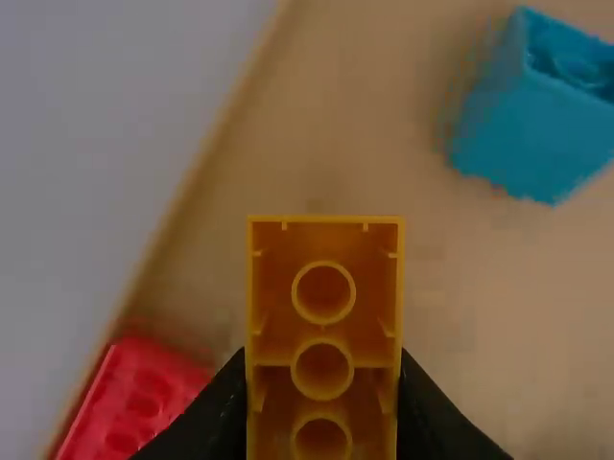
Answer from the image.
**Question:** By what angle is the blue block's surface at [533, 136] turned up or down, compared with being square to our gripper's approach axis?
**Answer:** Down by 27°

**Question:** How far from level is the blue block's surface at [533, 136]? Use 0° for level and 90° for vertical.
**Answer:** 45°

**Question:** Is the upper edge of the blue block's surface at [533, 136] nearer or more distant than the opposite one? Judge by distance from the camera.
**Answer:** Nearer

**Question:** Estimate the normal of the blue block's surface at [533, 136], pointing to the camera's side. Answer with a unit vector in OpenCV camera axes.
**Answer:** x=-0.33, y=0.75, z=-0.57

